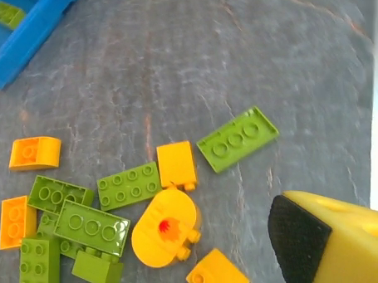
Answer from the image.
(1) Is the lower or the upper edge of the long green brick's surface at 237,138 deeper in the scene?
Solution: upper
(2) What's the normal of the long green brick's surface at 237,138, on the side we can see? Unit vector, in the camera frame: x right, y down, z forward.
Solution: x=-0.22, y=-0.33, z=-0.92
